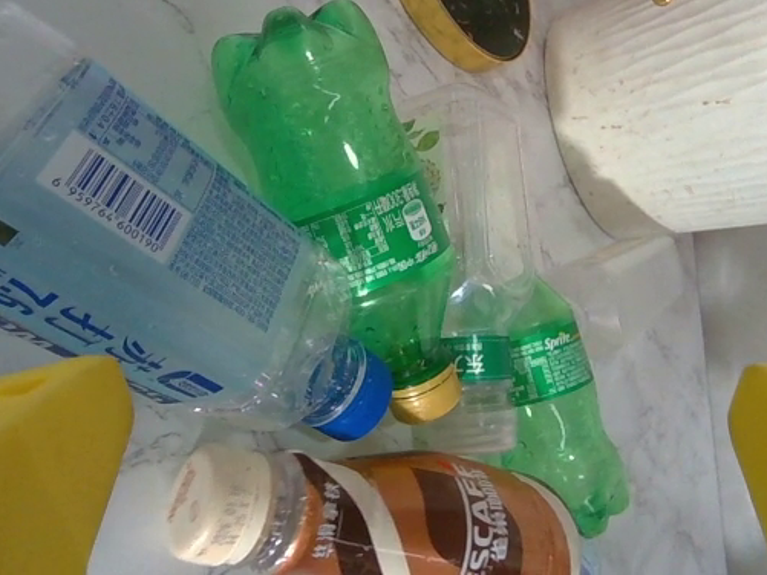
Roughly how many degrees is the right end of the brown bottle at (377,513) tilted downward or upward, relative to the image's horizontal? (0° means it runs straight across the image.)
down by 3°
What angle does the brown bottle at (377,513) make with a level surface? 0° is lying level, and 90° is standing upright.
15°
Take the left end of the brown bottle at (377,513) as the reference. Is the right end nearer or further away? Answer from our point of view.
further away
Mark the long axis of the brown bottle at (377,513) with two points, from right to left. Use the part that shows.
(579,521) and (170,503)
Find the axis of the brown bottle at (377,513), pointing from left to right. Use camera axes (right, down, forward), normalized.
x=0.83, y=0.24, z=0.51
